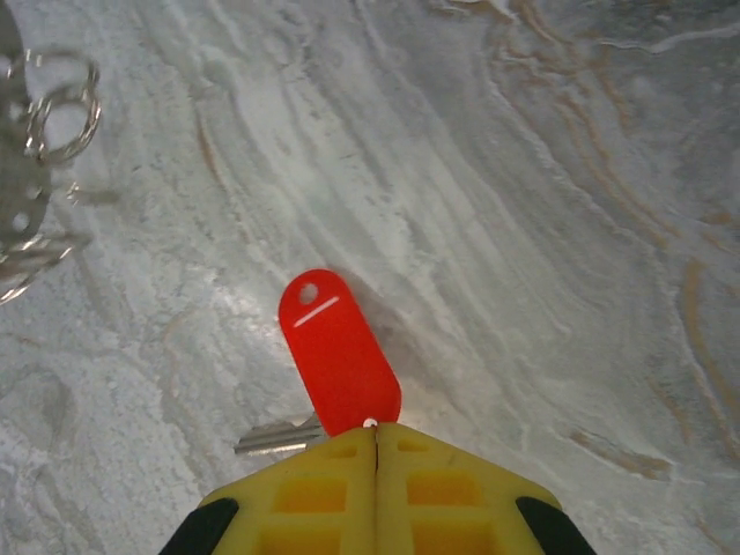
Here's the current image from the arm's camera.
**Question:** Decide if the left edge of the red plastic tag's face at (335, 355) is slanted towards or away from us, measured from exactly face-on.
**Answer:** away

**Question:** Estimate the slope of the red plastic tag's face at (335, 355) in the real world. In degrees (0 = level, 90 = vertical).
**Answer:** 24 deg

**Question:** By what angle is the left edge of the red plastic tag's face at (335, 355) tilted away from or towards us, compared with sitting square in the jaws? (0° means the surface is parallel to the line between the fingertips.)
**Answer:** away by 19 deg

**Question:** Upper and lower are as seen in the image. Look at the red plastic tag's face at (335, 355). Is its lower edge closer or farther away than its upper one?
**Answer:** closer

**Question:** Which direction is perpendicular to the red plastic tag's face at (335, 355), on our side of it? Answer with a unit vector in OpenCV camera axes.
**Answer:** [-0.34, -0.30, -0.89]

